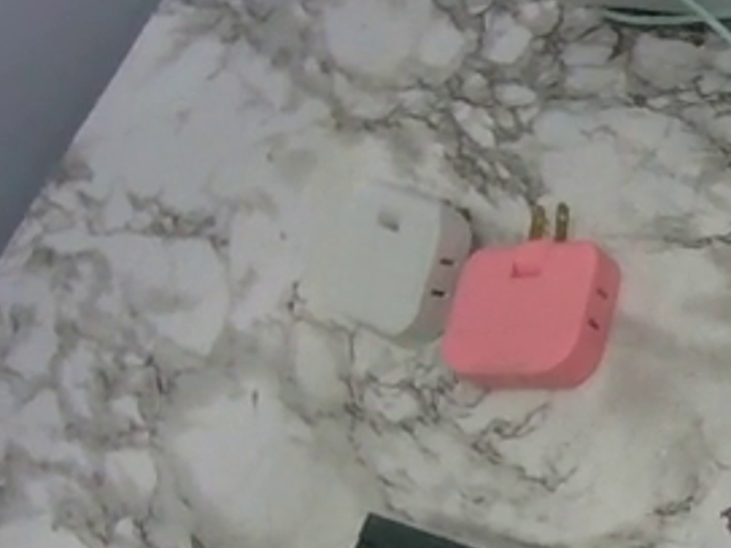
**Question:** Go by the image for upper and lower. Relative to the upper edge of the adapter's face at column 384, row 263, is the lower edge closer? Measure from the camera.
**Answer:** yep

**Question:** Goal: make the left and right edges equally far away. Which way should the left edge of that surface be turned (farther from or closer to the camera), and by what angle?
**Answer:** turn it 51 degrees closer to the camera

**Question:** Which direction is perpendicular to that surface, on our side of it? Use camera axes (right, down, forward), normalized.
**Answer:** (-0.77, -0.23, -0.60)

